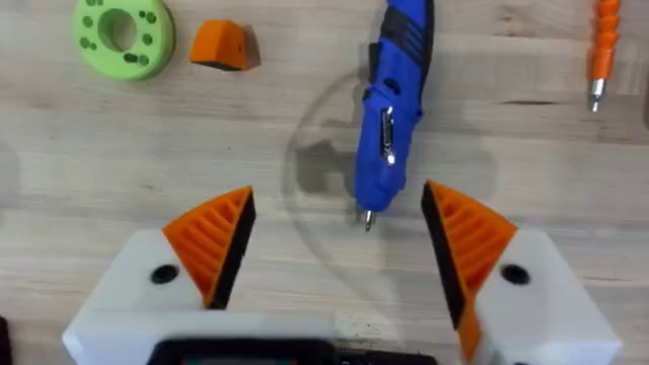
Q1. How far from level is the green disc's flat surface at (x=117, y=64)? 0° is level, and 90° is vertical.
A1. 0 degrees

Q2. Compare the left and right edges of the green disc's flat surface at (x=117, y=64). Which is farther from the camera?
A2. left

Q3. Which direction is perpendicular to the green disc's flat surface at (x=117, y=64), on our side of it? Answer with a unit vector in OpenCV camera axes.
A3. x=-0.08, y=0.21, z=-0.97

